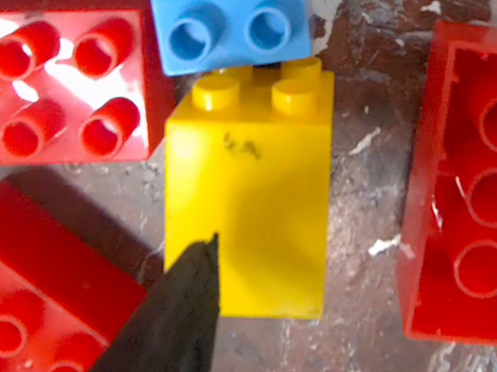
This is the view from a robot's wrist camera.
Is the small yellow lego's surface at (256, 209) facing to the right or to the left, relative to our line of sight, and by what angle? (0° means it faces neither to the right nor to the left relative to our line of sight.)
left by 8 degrees
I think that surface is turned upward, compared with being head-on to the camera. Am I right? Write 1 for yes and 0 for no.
0
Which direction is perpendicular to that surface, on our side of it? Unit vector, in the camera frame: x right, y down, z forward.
(-0.14, 0.47, -0.87)
